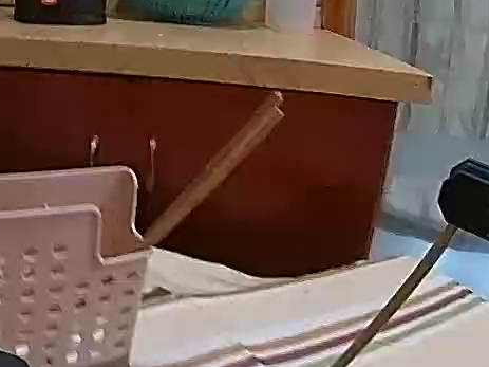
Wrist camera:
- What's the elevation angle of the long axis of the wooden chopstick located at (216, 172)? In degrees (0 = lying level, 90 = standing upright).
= 54 degrees
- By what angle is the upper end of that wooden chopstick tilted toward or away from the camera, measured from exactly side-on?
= 14 degrees toward the camera
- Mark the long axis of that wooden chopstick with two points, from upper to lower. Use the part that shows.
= (284, 97) and (144, 244)
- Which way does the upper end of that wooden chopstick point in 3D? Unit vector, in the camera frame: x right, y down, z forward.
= x=0.70, y=-0.68, z=-0.22
